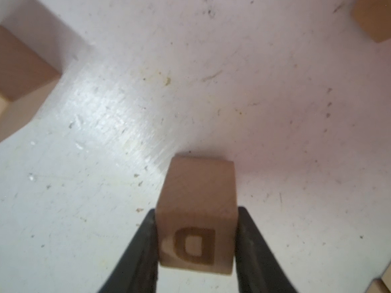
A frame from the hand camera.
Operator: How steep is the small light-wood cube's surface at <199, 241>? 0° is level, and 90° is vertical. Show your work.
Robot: Normal (right, down, forward): (-0.05, 0.44, -0.90)
Up: (-0.01, 0.51, -0.86)
Result: 5°.
